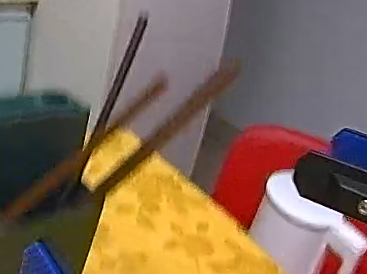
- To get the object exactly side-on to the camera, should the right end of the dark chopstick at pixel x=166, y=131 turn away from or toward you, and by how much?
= Turn it away from me by 6 deg.
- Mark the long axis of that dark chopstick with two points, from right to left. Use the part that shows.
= x=237, y=61 and x=91, y=198
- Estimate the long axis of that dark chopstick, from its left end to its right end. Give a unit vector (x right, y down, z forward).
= x=0.76, y=-0.65, z=-0.08
